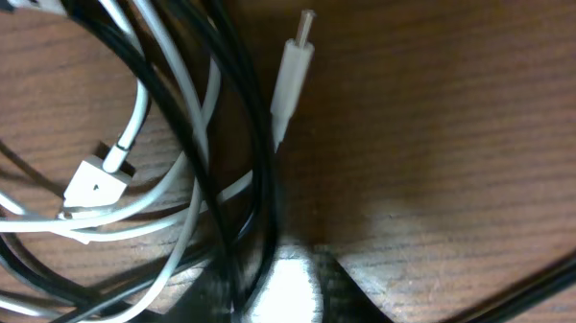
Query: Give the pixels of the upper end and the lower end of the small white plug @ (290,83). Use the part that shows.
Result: (309,9) and (273,149)
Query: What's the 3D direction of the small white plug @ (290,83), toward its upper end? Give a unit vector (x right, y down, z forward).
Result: (0.26, -0.94, -0.23)
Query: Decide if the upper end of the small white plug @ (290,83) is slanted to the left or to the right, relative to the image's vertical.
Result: Right
